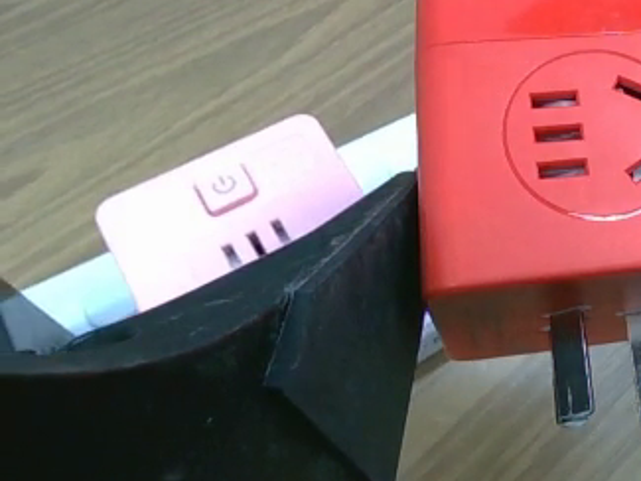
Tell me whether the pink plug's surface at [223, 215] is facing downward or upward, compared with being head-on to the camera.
up
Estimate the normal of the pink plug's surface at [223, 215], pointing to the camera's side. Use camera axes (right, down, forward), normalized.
(-0.10, -0.43, -0.90)
